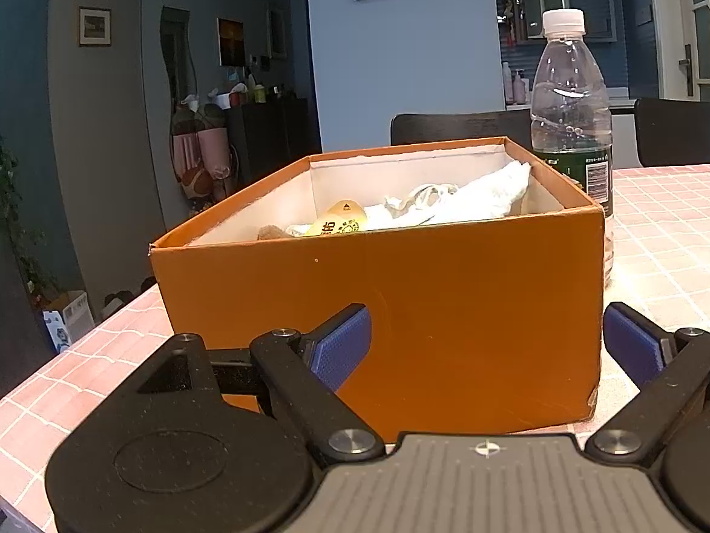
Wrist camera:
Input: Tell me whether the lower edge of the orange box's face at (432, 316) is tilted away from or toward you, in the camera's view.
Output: Away from me
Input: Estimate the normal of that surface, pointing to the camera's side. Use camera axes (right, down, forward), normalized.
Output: [-0.17, 0.38, -0.91]
